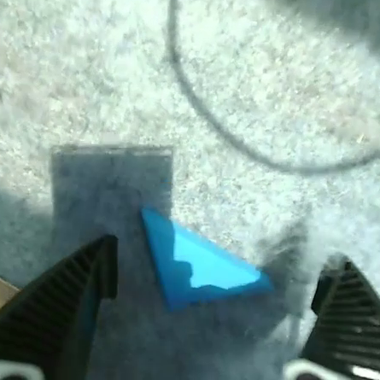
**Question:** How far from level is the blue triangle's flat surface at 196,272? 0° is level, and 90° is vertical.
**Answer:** 4°

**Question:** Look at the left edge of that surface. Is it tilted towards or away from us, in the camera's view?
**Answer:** Towards us

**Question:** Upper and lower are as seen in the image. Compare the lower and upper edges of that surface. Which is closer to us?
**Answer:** The upper edge

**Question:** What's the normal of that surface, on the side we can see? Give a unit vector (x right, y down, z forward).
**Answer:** (0.16, 0.27, -0.95)

